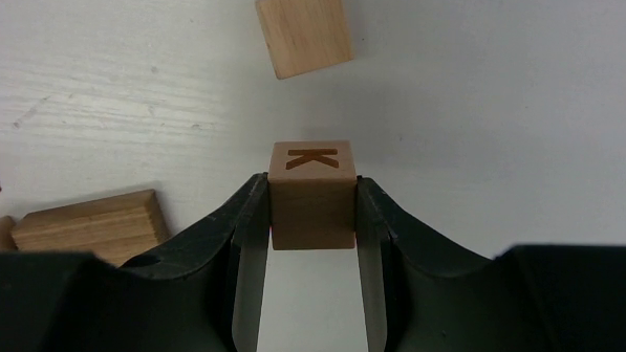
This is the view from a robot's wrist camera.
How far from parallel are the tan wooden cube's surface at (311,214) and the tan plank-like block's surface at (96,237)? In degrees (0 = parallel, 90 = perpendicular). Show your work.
Normal (right, down, forward): (0.01, 0.48, -0.88)
Other normal: (0.12, 0.42, -0.90)
Result: 8°
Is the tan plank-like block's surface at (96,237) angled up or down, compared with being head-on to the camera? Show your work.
Normal (right, down, forward): (0.12, 0.42, -0.90)
Result: down
